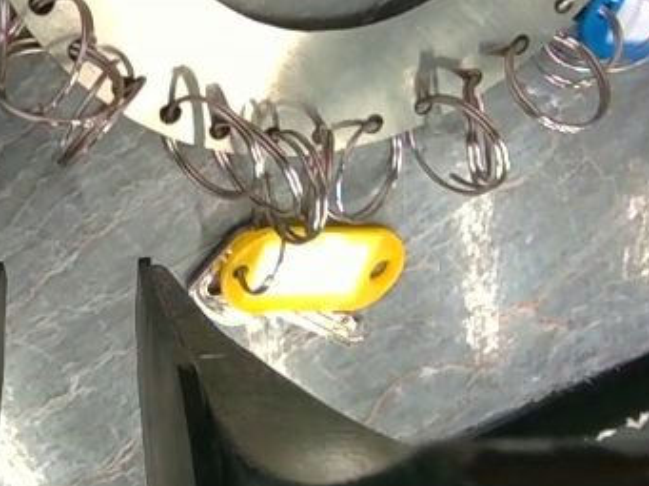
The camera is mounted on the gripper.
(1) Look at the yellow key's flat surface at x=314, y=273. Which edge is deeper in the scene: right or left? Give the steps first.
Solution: Normal (right, down, forward): (0.53, 0.53, -0.66)
Result: The right edge
